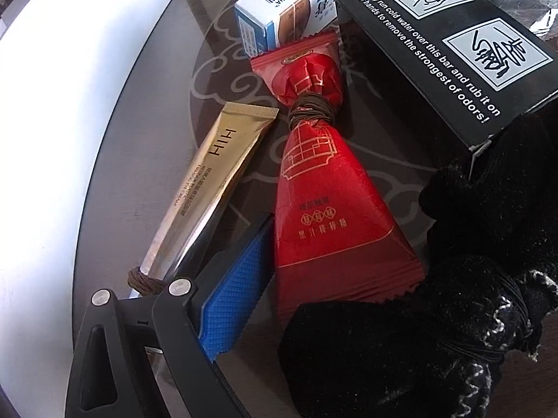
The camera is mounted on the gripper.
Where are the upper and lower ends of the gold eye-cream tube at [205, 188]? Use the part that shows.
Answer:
[261, 96] and [159, 284]
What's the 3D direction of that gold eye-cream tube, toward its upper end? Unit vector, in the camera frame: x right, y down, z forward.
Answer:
x=0.39, y=-0.85, z=0.35
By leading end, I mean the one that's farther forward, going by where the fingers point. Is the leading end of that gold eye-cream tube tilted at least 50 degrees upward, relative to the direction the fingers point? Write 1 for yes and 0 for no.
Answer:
0
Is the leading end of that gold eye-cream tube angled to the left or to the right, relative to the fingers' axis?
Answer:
Right.
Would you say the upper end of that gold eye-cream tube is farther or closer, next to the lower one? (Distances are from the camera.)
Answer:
Farther.
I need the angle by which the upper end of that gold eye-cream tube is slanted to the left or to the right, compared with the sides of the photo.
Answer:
28 degrees right.
